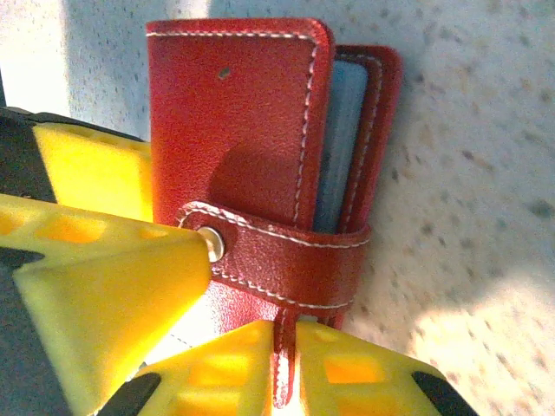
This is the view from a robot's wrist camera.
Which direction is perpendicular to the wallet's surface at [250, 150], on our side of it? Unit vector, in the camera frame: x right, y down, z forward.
x=-0.56, y=0.18, z=-0.81
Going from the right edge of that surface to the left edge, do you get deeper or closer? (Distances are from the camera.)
Deeper
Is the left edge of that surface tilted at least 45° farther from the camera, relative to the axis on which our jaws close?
No
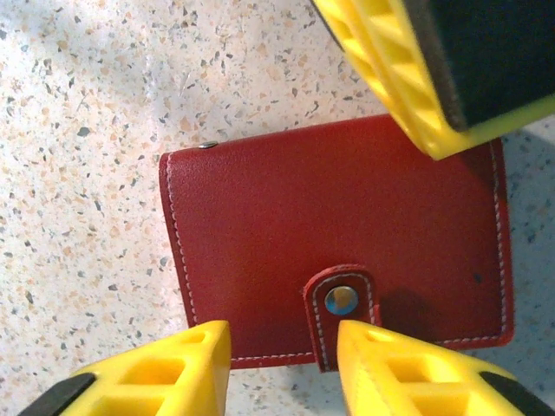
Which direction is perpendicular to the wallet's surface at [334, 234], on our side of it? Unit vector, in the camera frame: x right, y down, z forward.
x=-0.09, y=0.13, z=-0.99
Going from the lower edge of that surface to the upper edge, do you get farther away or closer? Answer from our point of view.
Closer
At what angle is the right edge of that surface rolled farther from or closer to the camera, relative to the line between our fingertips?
5° closer to the camera
